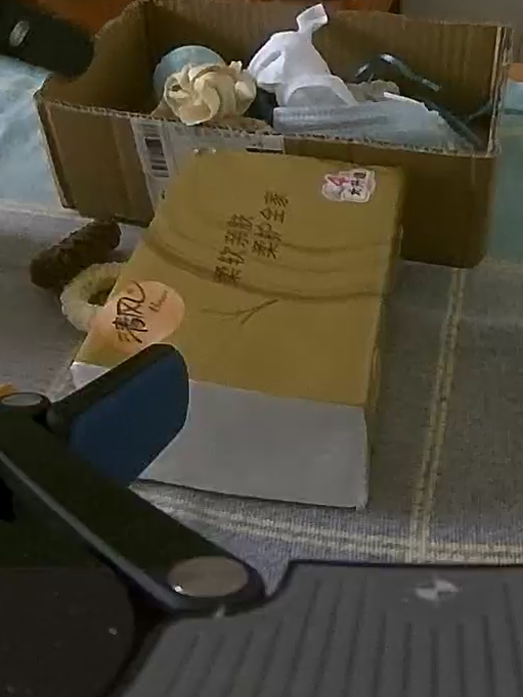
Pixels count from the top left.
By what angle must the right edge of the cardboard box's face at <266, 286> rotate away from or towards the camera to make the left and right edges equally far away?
turn it away from the camera by 5 deg

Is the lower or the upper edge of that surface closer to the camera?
lower

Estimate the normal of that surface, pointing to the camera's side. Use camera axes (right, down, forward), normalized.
[-0.07, -0.68, -0.73]

